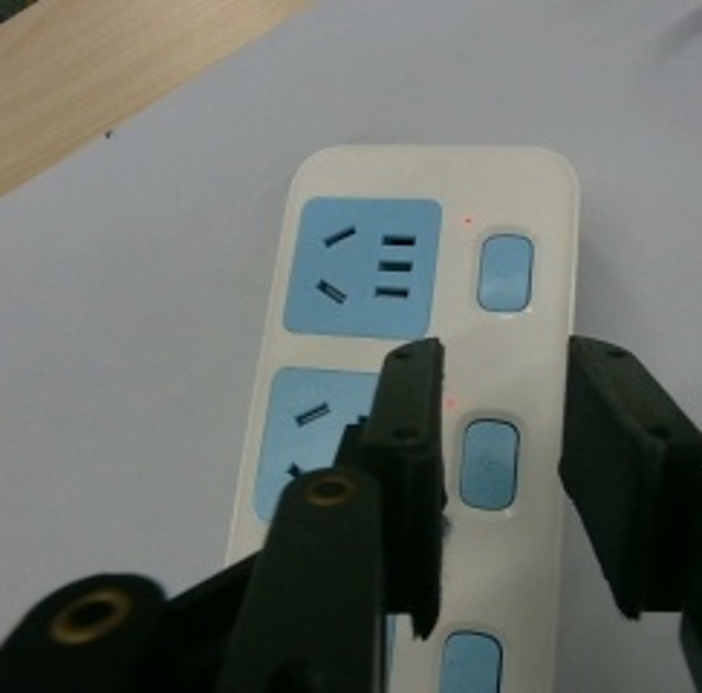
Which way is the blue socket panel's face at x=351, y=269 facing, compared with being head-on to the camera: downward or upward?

Up.

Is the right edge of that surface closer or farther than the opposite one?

Closer.

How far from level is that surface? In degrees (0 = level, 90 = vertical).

0°.

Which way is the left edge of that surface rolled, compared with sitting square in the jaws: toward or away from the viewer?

Away.

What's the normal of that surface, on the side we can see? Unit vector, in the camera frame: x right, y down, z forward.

[-0.30, -0.27, -0.92]

